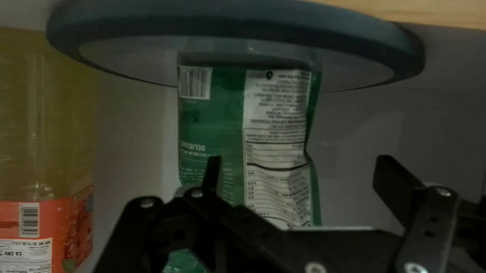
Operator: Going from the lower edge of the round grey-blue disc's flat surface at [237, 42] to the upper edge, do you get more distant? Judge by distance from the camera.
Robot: No
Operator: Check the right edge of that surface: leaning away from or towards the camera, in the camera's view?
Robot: Towards
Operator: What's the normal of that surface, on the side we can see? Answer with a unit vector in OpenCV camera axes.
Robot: [-0.08, 1.00, 0.05]
